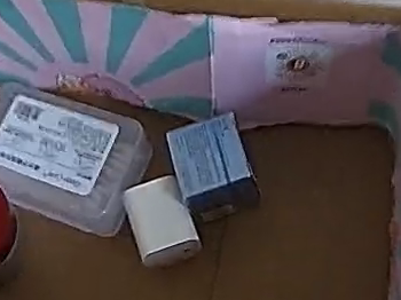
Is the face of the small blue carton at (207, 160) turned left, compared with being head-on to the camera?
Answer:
yes
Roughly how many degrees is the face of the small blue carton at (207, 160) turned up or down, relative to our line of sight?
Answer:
25° up
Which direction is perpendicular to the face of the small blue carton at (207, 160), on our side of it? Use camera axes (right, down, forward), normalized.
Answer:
[-0.21, -0.43, -0.88]
